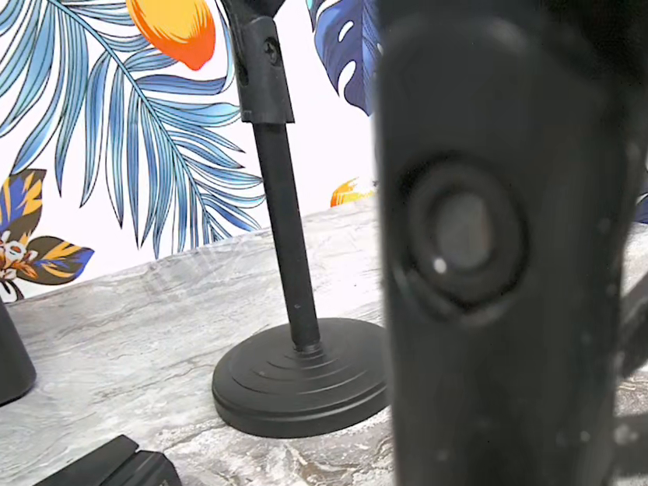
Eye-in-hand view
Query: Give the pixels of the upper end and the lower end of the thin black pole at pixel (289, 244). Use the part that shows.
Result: (268, 122) and (309, 350)
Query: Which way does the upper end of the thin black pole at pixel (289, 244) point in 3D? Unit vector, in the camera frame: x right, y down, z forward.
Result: [-0.10, -0.97, -0.22]
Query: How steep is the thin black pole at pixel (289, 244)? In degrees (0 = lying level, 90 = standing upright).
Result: 86°
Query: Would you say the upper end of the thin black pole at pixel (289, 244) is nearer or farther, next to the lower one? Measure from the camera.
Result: nearer
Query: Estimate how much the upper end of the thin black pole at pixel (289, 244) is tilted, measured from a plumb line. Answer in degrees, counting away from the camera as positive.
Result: 3
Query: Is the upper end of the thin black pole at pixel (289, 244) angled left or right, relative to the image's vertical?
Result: left
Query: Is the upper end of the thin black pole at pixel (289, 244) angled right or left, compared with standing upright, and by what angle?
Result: right by 2°
